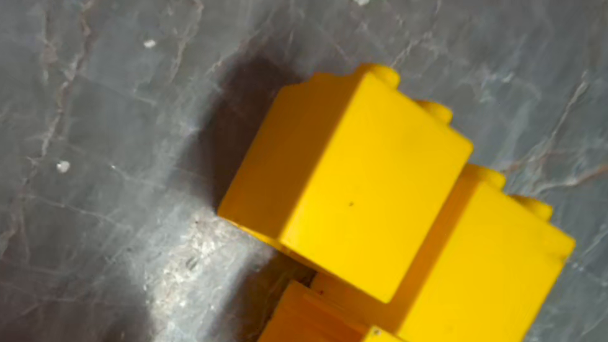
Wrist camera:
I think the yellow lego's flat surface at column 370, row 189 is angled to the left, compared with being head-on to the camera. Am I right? Nope.
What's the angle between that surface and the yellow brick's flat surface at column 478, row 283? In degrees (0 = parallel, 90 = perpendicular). 1°.
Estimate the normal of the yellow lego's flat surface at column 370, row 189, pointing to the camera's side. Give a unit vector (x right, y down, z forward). (0.57, 0.09, -0.81)
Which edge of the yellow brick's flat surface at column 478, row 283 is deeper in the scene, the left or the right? The right edge.
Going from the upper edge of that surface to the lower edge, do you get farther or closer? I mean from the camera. Farther.
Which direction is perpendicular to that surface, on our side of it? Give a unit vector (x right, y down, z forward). (0.55, 0.09, -0.83)
